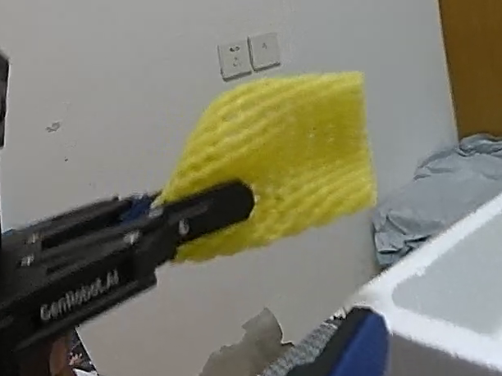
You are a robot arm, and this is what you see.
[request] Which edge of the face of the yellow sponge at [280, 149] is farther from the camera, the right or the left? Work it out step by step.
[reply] Normal (right, down, forward): (0.08, 0.20, -0.98)
Result: right
